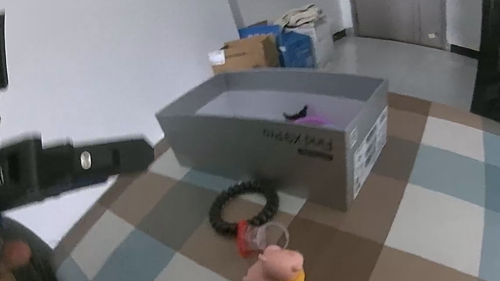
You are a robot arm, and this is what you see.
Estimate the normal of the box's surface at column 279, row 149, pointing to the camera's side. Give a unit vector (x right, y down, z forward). x=-0.58, y=0.53, z=-0.62
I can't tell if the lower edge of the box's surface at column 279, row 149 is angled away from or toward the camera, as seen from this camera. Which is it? away
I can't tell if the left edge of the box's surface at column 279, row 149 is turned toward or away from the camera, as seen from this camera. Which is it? away
